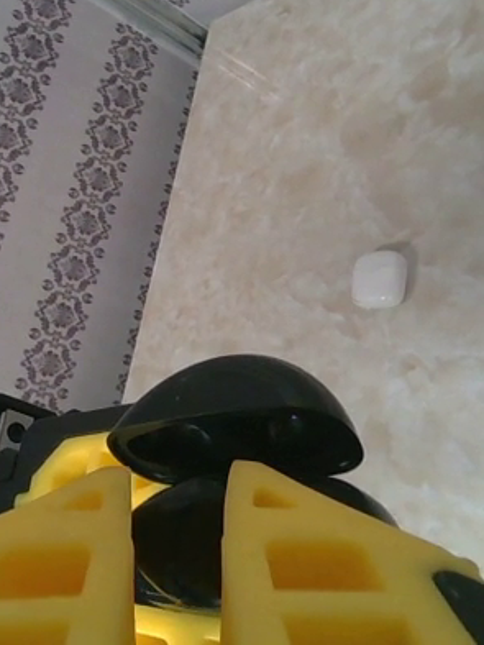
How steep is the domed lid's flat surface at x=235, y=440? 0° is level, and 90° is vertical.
66°
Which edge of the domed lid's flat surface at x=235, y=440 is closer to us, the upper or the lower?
Upper
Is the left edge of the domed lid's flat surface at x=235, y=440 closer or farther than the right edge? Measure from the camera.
Farther
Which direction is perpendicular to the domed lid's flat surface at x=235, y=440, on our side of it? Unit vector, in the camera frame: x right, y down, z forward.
[-0.19, 0.71, -0.68]
